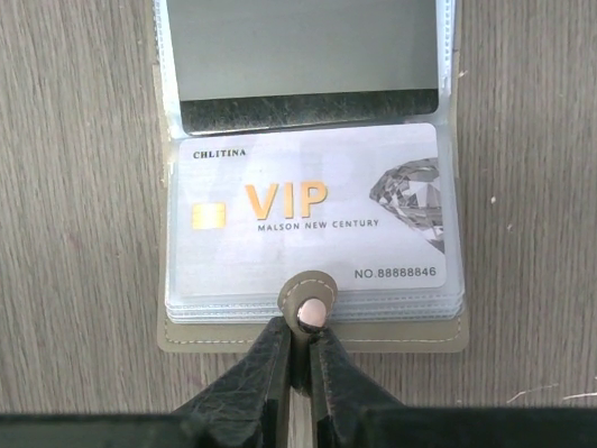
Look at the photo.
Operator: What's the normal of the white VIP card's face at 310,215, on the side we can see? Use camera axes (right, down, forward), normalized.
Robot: (-0.13, -0.17, -0.98)
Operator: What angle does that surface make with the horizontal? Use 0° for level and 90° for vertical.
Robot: 16 deg
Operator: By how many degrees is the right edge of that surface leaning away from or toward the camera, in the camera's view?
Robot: 6 deg toward
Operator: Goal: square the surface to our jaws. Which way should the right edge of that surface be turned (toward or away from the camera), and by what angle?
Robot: turn it 6 deg away from the camera
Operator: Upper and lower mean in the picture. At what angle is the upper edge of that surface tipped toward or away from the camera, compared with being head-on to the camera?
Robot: 11 deg away
